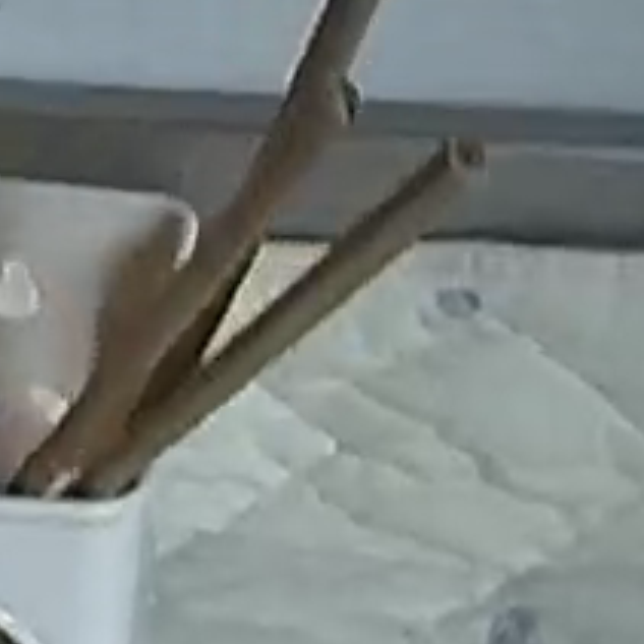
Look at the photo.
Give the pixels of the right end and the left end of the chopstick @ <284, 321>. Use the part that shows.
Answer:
<481, 145> and <82, 491>
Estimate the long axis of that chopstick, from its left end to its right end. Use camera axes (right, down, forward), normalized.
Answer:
[0.53, -0.44, -0.73]
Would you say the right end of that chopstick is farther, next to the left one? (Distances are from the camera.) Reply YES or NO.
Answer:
NO
